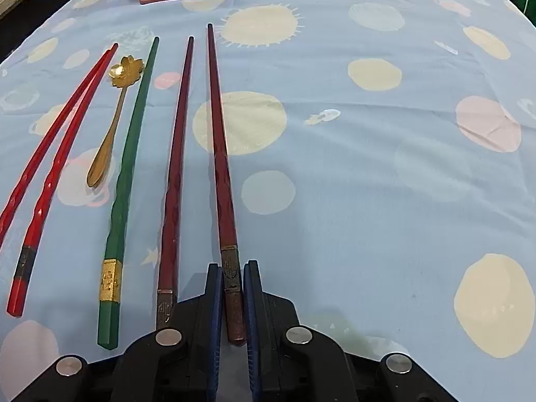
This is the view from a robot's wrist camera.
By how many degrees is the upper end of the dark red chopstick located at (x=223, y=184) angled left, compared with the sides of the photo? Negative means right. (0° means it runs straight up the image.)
5
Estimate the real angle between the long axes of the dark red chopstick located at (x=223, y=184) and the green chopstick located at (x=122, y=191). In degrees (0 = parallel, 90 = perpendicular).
2°
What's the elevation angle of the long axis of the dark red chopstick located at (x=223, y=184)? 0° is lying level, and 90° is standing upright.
1°
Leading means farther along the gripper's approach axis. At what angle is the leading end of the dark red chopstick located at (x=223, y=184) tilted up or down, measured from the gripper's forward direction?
up by 41°
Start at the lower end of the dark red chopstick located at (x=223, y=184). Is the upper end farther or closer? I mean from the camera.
farther
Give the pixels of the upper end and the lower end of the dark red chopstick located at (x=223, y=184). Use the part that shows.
(x=209, y=24) and (x=238, y=345)
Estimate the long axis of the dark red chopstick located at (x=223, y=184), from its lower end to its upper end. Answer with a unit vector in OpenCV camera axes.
[-0.15, -0.83, 0.54]
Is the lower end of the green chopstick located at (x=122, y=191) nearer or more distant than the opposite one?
nearer
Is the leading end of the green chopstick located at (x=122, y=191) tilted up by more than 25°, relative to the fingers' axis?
yes
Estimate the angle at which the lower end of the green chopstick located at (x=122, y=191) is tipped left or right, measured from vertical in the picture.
left by 9°
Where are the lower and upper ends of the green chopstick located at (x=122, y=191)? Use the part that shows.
(x=106, y=349) and (x=157, y=37)
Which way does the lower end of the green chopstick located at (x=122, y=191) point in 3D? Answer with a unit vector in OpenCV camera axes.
[0.12, 0.83, -0.54]
